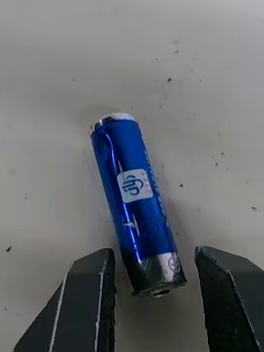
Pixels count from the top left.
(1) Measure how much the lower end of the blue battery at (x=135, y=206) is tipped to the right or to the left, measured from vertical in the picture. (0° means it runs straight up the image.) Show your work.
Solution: Ends: lower (x=162, y=295); upper (x=108, y=115)
Result: Right by 16°
